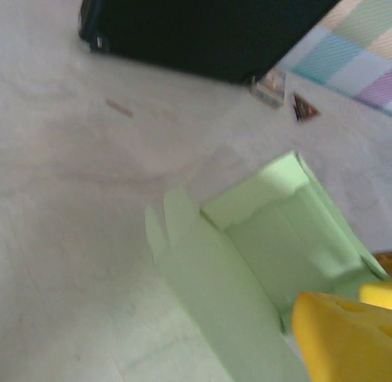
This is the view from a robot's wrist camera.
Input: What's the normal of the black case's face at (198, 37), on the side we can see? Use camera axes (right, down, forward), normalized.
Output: x=0.16, y=0.94, z=-0.31
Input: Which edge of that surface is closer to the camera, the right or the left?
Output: left
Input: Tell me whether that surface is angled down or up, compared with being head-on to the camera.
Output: down
